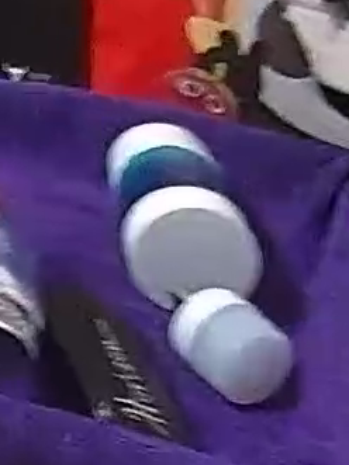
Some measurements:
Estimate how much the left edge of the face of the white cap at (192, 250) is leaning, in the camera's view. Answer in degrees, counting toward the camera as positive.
6
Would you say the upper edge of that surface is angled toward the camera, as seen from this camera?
Yes
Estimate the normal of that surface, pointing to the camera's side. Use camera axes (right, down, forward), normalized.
[0.09, 0.33, -0.94]
